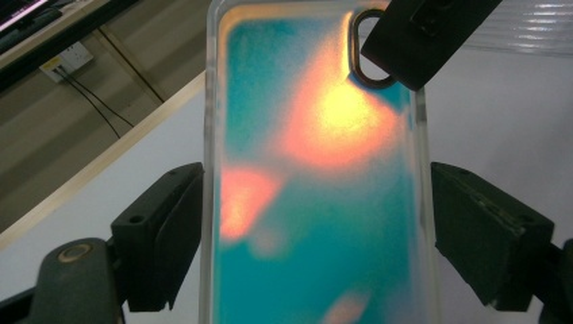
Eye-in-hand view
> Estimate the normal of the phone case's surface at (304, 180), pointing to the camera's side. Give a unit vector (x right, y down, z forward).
[0.01, -0.15, -0.99]
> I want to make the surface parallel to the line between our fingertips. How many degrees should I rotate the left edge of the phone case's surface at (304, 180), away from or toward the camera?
0°.
